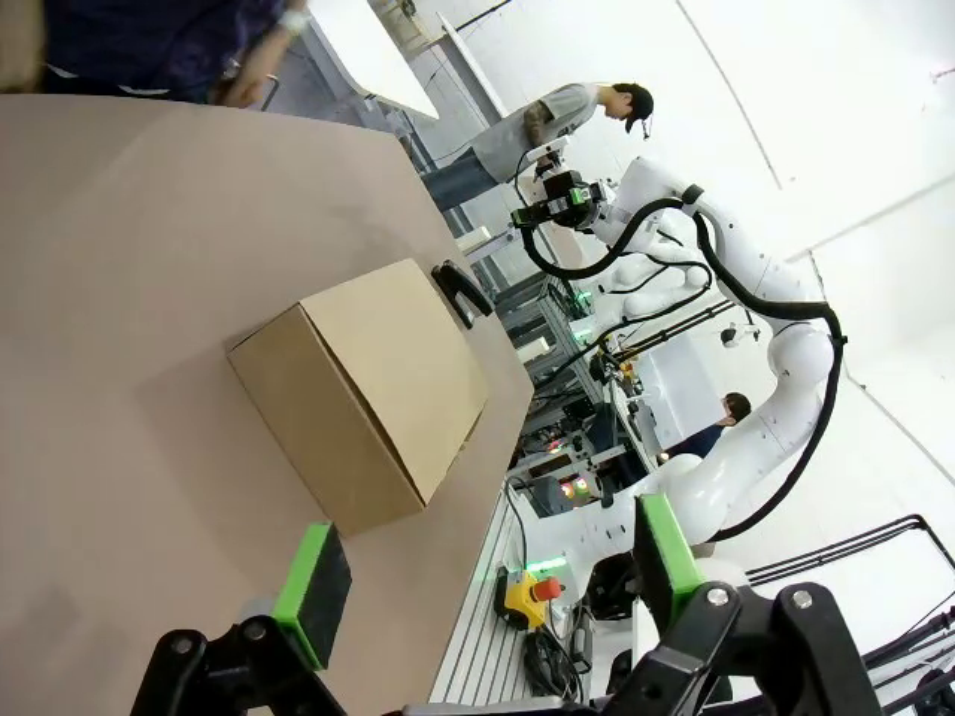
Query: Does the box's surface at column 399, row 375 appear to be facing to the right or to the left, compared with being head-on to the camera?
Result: Right.
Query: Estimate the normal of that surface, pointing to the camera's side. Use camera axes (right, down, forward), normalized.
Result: x=0.85, y=-0.41, z=-0.33
